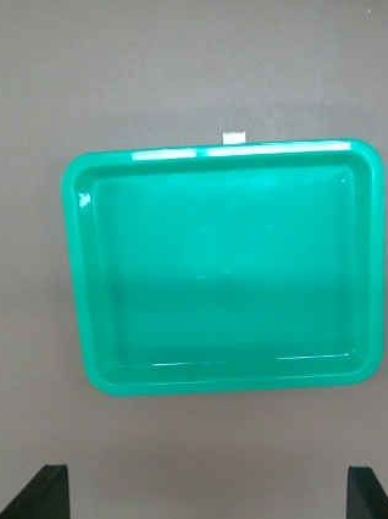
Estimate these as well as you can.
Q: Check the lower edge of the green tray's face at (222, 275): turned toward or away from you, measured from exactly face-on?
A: away
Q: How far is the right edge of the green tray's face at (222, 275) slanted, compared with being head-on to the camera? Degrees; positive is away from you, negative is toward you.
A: -1
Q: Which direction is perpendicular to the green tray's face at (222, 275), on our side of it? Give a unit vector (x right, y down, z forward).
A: (-0.08, 0.13, -0.99)
